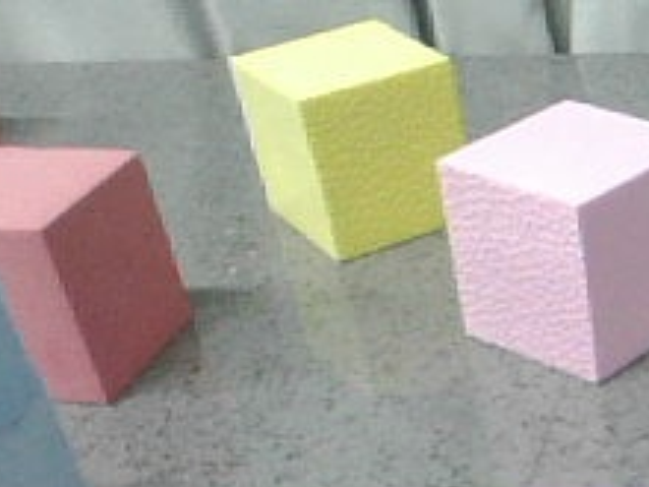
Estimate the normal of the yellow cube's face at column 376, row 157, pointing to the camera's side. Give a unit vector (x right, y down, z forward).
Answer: [0.37, 0.29, -0.88]
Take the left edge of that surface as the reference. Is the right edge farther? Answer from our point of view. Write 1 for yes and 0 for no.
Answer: 1
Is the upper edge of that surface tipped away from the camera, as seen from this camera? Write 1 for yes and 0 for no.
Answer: 0
